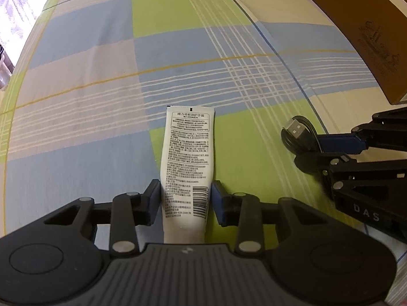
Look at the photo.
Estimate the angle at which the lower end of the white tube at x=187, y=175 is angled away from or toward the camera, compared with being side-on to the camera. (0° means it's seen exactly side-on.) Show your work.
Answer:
Ends: lower x=183, y=244; upper x=190, y=105
Axis, upper to lower (right, down, forward): (-0.01, 0.89, -0.45)
Result: 23 degrees toward.
